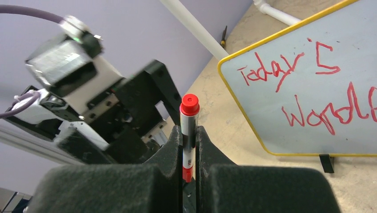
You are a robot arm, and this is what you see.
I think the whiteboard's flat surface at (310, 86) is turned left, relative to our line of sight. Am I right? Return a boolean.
true
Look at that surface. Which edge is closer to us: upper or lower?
upper
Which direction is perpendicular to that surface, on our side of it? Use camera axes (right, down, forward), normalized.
x=-0.56, y=0.58, z=-0.59
